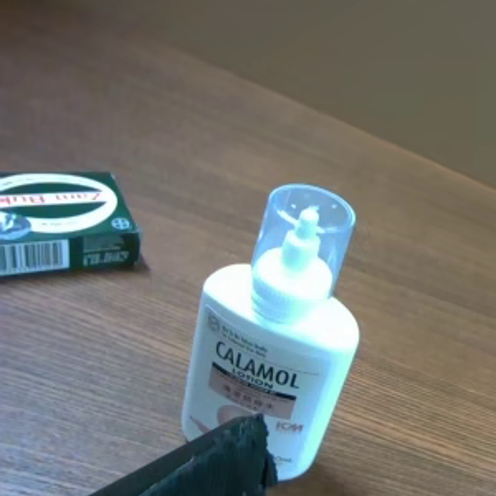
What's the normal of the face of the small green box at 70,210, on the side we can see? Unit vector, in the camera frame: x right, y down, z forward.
[0.14, -0.76, -0.63]
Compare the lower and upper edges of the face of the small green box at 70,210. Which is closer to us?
Lower
